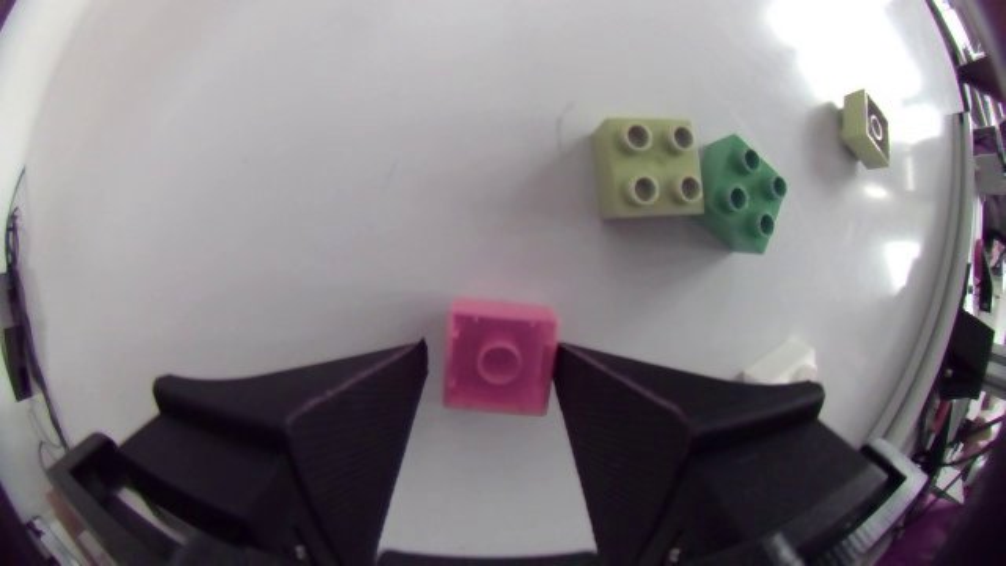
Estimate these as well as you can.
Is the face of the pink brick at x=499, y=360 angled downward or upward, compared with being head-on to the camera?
down
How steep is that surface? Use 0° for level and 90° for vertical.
1 degree
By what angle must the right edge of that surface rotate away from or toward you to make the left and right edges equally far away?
turn it 1 degree toward me
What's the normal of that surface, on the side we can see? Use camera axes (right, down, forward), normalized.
[0.03, 0.14, -0.99]
